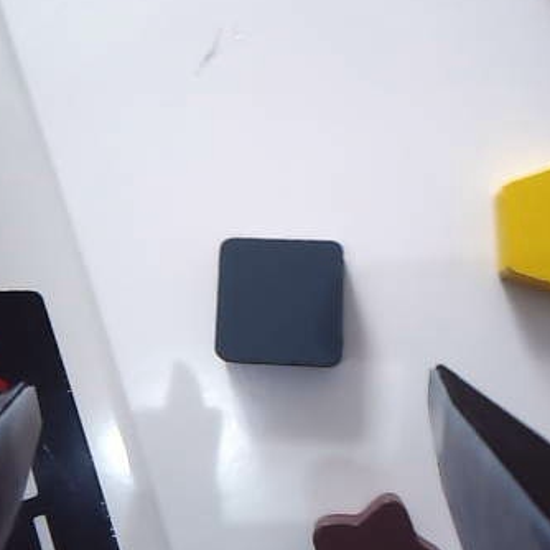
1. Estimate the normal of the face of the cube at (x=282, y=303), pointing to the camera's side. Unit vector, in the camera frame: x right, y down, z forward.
x=-0.07, y=-0.16, z=-0.98
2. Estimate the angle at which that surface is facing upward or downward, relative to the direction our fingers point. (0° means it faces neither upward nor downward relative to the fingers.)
34° upward
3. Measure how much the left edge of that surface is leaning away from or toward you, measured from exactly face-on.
4° away from me
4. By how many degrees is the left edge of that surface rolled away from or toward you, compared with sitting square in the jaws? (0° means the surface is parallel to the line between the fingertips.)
7° away from me
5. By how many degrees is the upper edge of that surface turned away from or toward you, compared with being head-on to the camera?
7° away from me
